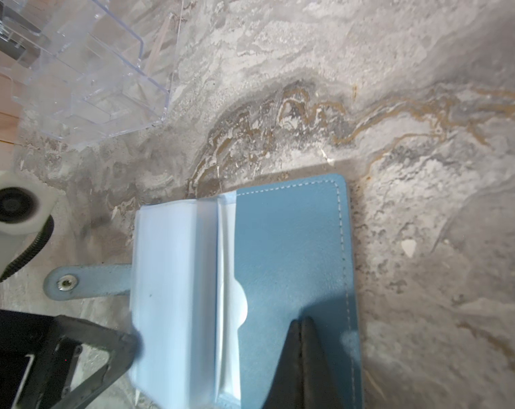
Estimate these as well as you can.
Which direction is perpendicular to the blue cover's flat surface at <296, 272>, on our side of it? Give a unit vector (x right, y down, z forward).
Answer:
x=-0.59, y=-0.08, z=-0.81
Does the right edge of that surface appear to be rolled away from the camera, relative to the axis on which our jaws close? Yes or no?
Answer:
No.
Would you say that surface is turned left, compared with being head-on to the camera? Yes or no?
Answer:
Yes.
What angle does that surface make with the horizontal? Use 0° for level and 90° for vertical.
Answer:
5 degrees.
